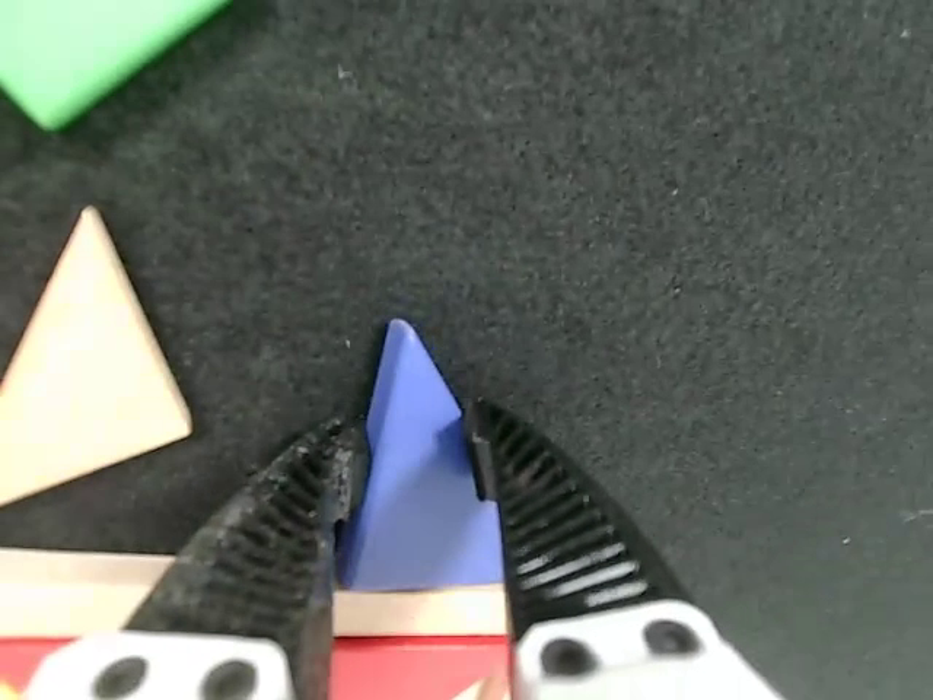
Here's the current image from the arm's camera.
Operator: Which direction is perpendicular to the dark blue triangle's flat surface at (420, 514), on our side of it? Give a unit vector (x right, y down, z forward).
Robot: x=0.40, y=0.29, z=-0.87
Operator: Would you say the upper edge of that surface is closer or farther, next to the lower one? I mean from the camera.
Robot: Closer.
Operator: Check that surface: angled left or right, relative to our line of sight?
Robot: Right.
